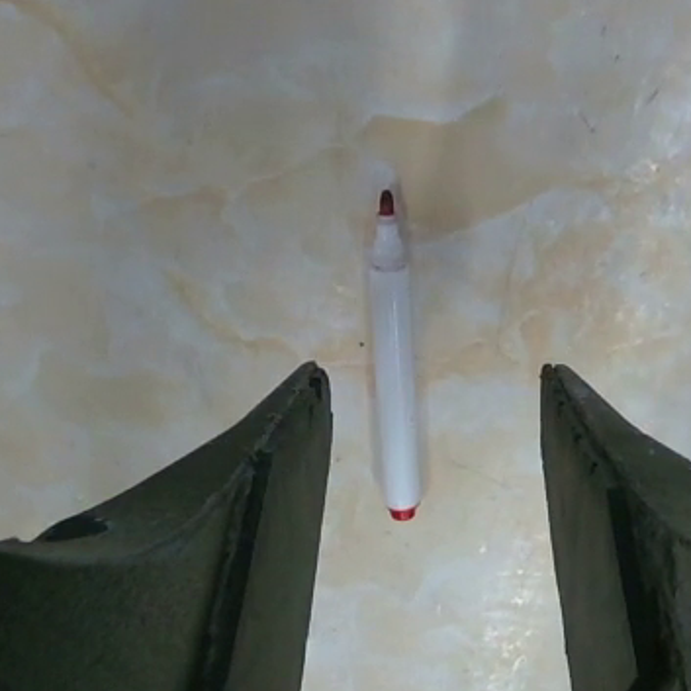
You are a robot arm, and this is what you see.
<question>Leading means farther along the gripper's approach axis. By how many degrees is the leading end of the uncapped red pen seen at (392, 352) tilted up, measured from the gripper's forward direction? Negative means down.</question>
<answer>64</answer>
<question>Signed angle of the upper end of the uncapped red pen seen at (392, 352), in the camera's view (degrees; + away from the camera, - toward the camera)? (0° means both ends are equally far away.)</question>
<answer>-30</answer>
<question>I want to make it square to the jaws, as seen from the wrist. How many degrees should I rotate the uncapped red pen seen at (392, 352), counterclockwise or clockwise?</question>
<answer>turn it 1° clockwise</answer>
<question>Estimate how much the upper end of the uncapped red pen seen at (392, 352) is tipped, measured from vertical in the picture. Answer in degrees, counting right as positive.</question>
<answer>-3</answer>
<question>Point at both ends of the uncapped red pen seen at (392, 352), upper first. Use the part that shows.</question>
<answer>(382, 189) and (402, 520)</answer>
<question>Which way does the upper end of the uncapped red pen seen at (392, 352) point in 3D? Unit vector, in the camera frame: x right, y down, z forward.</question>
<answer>x=-0.08, y=-0.88, z=-0.46</answer>
